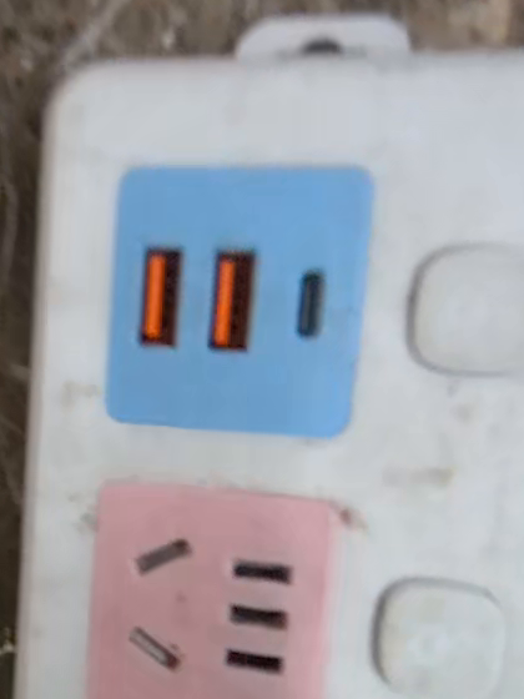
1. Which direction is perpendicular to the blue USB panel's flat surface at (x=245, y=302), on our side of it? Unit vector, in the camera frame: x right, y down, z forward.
x=0.04, y=0.02, z=-1.00
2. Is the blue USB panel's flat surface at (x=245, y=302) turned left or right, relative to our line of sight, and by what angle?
1 degree right.
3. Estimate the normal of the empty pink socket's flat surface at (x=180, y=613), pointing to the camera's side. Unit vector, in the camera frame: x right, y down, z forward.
x=0.04, y=0.02, z=-1.00
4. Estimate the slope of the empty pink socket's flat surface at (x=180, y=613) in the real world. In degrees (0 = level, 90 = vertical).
0 degrees.
